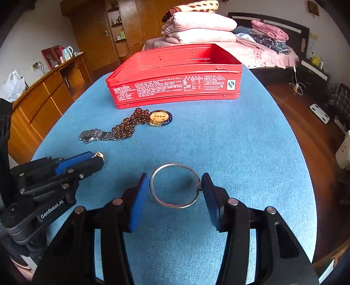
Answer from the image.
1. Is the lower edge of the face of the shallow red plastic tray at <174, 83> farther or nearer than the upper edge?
farther
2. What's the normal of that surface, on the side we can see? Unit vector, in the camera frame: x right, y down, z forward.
(-0.04, 0.76, -0.64)
